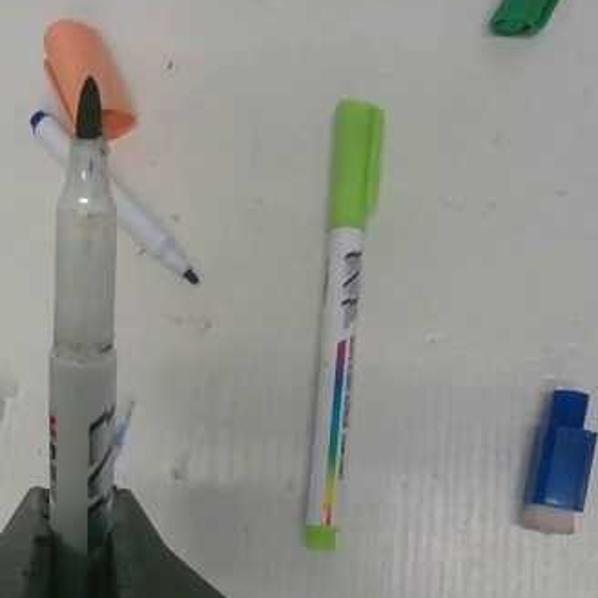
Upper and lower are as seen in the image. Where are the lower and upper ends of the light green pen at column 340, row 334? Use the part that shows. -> column 318, row 550 and column 361, row 100
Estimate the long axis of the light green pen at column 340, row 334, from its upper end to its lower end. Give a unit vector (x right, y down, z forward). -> [-0.07, 0.97, -0.24]
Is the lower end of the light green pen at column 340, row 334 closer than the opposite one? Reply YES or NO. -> YES
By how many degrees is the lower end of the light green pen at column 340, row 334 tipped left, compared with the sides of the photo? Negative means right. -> 5
